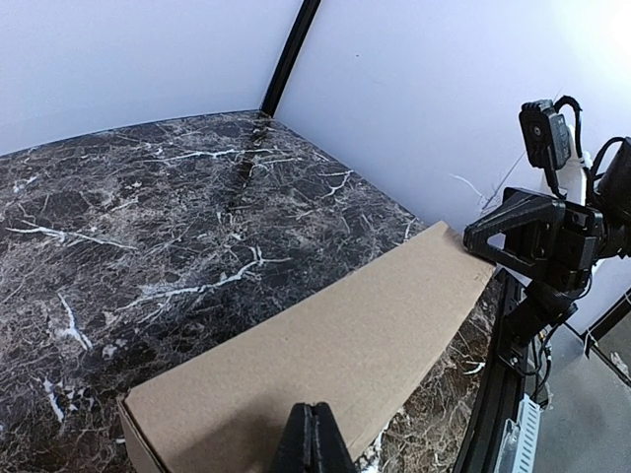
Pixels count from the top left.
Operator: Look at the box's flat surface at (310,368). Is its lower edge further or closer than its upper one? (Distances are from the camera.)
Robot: Closer.
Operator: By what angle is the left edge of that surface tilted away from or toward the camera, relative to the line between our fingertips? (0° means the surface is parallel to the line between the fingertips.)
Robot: Toward by 20°.
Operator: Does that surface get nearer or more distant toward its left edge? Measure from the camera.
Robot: Nearer.
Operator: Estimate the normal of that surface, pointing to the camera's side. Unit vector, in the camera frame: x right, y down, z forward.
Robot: [0.33, -0.77, -0.55]
